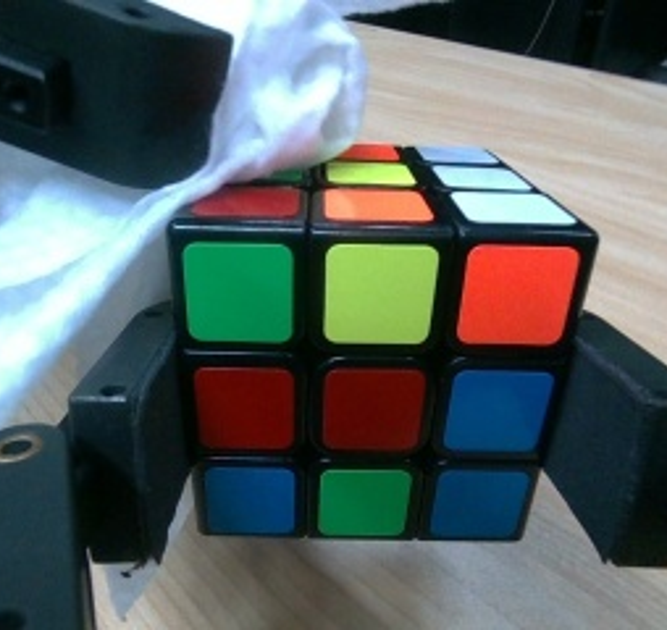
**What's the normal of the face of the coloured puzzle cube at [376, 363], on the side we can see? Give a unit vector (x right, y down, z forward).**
x=0.03, y=0.41, z=-0.91

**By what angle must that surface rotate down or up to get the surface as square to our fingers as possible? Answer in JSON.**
{"turn": "up", "degrees": 7}

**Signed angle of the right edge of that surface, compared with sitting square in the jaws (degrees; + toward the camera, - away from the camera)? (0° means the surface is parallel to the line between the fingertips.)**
1

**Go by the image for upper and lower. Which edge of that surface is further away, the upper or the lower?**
the lower edge

